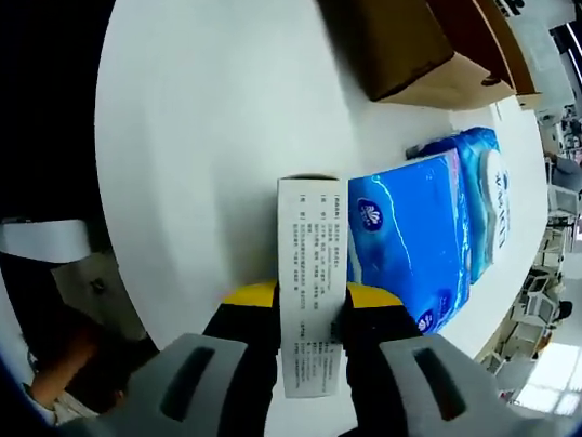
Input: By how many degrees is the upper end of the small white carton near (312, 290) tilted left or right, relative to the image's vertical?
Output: 0°
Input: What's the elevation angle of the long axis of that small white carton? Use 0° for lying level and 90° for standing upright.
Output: 4°
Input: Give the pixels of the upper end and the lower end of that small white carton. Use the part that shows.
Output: (311, 178) and (311, 398)
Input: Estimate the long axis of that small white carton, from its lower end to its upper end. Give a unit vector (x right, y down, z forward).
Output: x=0.00, y=-1.00, z=-0.01
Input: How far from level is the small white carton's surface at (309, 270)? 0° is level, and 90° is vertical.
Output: 18°
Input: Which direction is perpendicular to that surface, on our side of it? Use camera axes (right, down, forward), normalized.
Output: x=-0.02, y=0.03, z=-1.00
